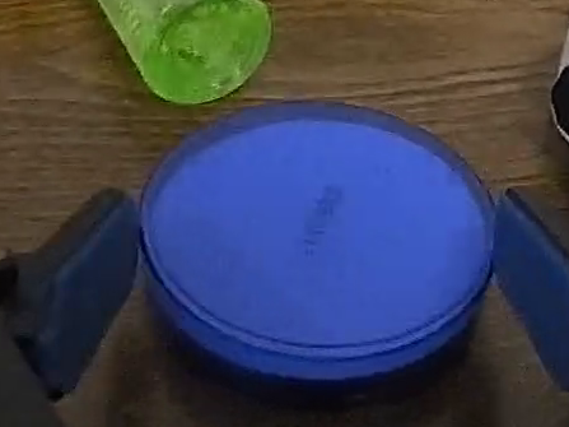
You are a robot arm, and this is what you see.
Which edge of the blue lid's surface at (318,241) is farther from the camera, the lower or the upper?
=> Upper.
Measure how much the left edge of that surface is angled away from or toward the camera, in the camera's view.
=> Away by 2 degrees.
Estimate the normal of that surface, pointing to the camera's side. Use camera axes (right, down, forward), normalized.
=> (-0.05, -0.61, -0.79)
